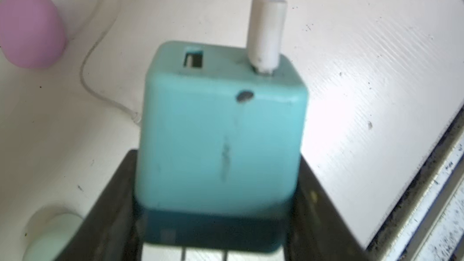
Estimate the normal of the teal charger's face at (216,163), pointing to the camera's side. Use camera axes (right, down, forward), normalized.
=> [0.08, 0.48, -0.87]
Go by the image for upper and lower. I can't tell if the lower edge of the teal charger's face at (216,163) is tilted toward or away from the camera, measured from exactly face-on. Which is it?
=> Away
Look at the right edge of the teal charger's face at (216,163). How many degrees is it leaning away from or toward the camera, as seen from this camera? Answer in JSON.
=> {"direction": "away", "degrees": 3}
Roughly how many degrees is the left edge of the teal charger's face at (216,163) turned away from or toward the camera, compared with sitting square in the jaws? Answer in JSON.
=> {"direction": "toward", "degrees": 2}
